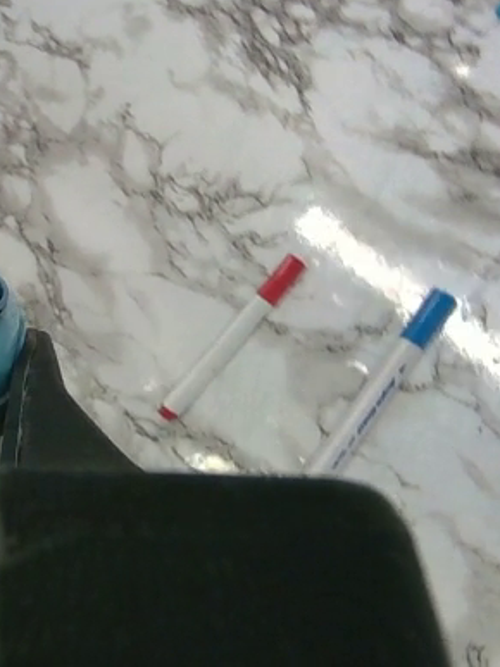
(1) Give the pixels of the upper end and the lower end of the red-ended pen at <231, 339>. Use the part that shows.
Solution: <299, 258> and <164, 418>
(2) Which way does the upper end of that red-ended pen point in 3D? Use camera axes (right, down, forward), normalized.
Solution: x=0.63, y=-0.77, z=-0.06
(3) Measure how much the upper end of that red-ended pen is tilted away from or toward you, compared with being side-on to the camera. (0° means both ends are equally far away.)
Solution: 5 degrees toward
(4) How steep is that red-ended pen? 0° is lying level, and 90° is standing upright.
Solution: 1 degree
